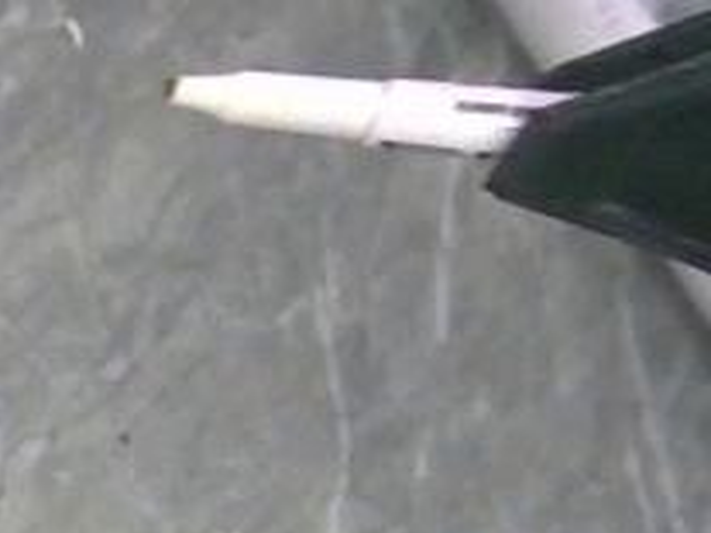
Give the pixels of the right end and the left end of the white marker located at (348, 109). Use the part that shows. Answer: (551, 128) and (167, 90)
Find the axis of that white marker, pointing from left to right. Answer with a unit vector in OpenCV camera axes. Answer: [0.96, 0.27, 0.09]
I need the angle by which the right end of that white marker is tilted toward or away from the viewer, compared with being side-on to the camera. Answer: away by 3°
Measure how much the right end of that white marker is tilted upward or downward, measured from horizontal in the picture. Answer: down by 6°
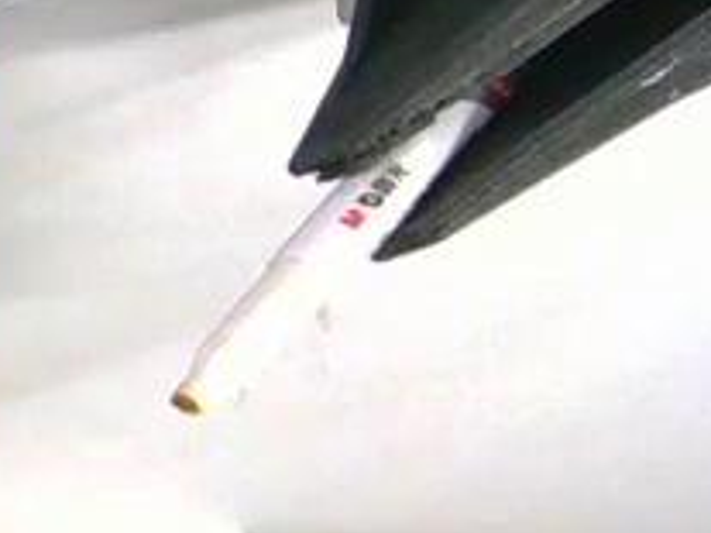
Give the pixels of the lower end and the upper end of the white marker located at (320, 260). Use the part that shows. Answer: (182, 410) and (473, 96)
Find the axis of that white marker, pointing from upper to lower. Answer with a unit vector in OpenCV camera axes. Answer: [-0.50, 0.67, -0.54]
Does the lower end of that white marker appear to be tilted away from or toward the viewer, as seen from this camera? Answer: toward
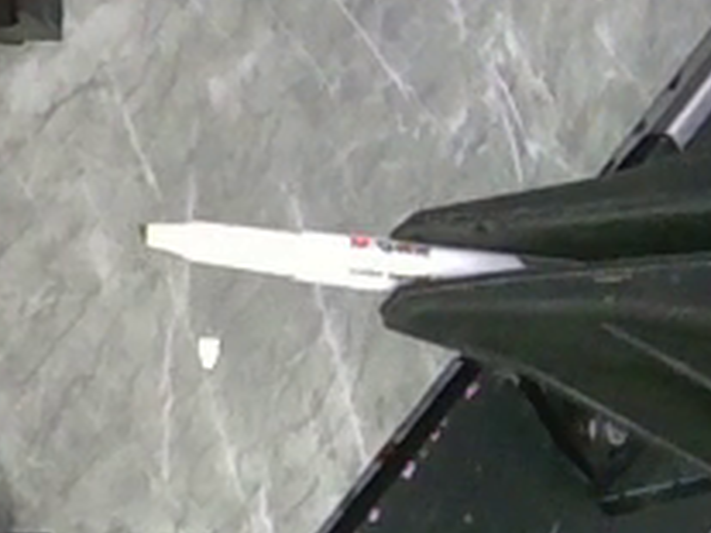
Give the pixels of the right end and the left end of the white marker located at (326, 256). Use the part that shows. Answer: (519, 273) and (144, 241)
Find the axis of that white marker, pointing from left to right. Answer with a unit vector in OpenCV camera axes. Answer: [0.99, 0.09, 0.07]
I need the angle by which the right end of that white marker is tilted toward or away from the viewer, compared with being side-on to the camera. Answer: away by 3°
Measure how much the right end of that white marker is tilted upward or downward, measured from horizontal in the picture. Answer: down by 5°
